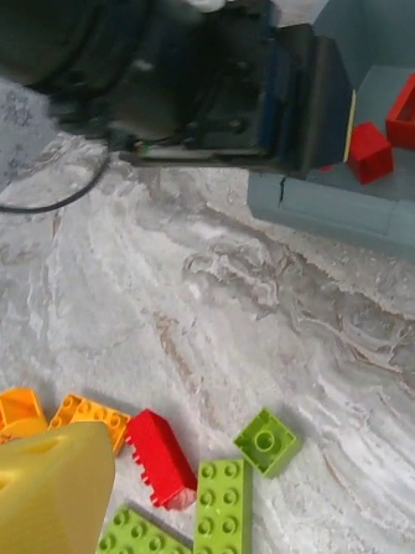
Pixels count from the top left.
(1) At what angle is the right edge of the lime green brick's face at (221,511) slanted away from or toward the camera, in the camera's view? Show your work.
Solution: Normal (right, down, forward): [-0.37, -0.52, -0.77]
Result: Toward by 21°
